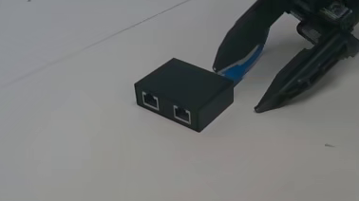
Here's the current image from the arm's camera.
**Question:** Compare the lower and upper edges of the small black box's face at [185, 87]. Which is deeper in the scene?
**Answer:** Upper

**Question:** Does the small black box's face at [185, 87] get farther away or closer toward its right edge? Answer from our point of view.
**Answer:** Closer

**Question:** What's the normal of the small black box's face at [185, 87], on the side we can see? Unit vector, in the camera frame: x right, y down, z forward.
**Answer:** x=-0.10, y=-0.79, z=-0.60

